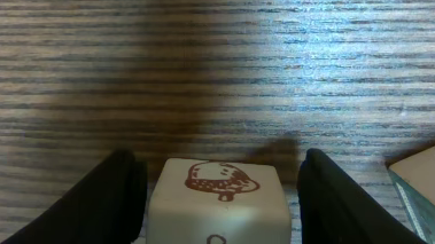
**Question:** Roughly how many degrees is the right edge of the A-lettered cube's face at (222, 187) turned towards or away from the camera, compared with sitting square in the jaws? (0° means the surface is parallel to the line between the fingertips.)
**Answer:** Away by 3 degrees

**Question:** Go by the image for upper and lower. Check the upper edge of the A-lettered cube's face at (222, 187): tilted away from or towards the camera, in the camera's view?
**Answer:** Away

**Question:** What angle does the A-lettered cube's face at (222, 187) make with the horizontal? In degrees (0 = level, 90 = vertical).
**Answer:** 86 degrees

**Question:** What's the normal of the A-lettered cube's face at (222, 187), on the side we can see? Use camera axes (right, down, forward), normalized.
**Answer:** [0.07, -0.96, -0.28]

